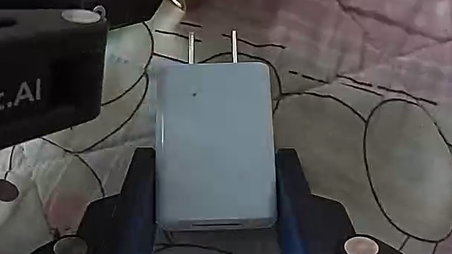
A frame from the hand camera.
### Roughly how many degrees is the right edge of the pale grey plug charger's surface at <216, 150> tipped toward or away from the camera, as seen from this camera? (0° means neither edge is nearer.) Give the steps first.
Normal (right, down, forward): [-0.02, -0.29, -0.96]
Result: Toward by 2°

